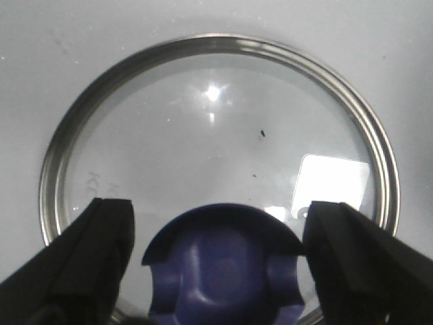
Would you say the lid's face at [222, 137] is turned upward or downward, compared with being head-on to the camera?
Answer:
Downward.
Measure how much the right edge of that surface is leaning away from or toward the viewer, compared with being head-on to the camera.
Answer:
2 degrees away from the viewer.
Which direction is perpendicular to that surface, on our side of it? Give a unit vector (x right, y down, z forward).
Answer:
(0.01, 0.30, -0.96)
